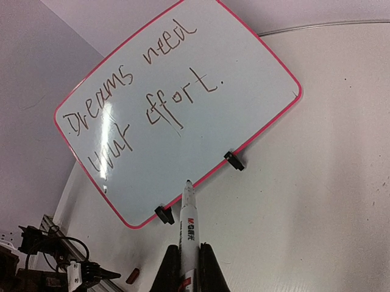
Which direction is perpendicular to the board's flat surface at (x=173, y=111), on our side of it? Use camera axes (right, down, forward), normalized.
(-0.05, 0.01, -1.00)
